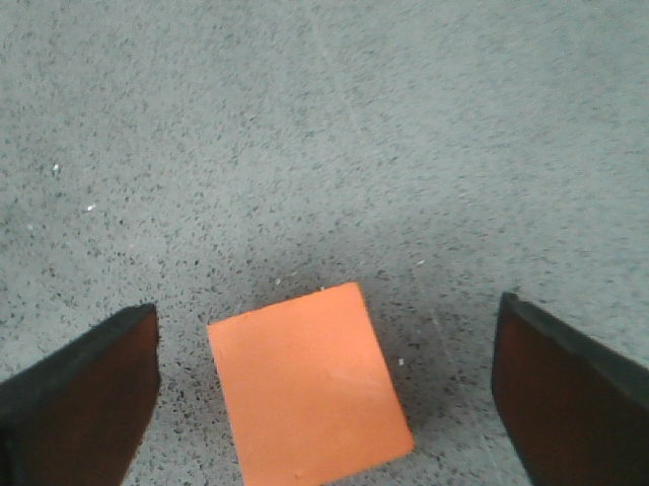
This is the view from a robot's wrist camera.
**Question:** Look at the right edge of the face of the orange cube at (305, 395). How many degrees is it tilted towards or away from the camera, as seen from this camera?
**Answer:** 3° away

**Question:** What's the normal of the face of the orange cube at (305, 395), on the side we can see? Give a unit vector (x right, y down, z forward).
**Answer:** x=0.08, y=-0.40, z=-0.91

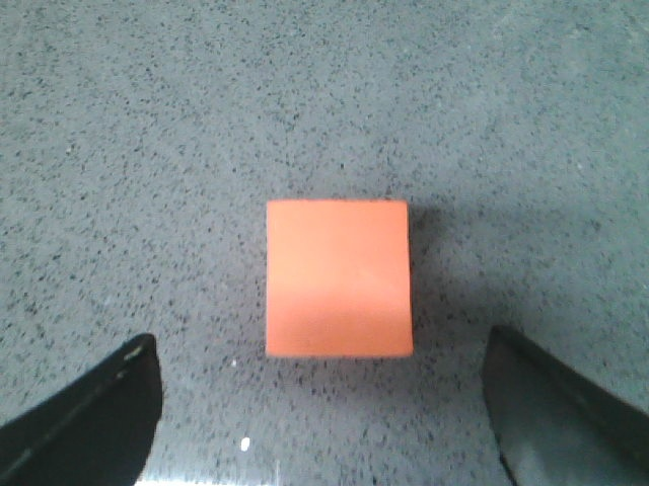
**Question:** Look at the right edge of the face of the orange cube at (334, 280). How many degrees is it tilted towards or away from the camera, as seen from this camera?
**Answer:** 5° away

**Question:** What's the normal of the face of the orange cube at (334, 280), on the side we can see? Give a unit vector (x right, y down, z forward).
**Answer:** x=0.06, y=-0.26, z=-0.96

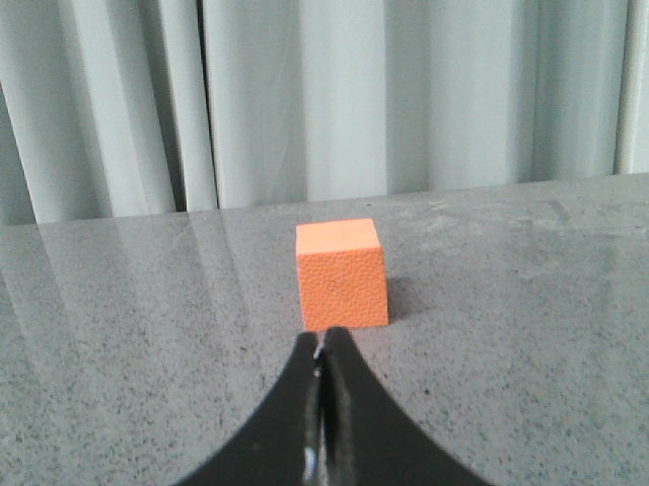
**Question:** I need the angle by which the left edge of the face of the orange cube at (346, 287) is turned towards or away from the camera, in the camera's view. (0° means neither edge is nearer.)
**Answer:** 5° towards

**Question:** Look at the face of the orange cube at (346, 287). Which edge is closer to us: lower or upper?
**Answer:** upper

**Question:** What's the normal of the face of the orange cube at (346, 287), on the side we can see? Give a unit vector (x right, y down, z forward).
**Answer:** x=0.04, y=0.38, z=-0.93

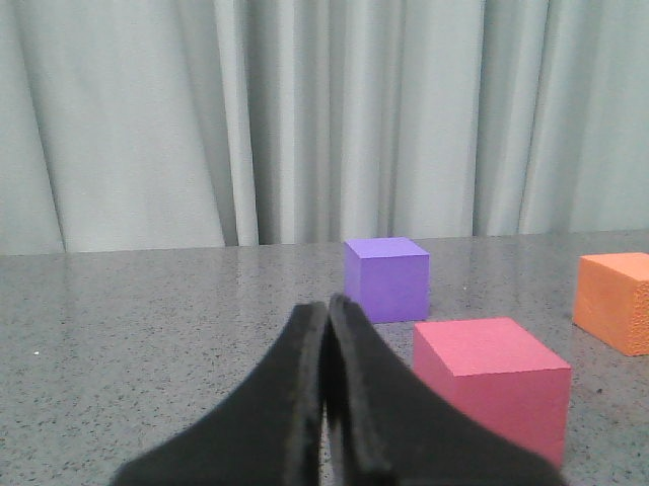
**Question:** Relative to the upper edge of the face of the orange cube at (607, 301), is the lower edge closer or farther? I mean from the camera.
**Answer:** farther

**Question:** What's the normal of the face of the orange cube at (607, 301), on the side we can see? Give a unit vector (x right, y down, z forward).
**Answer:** x=-0.98, y=0.08, z=-0.18

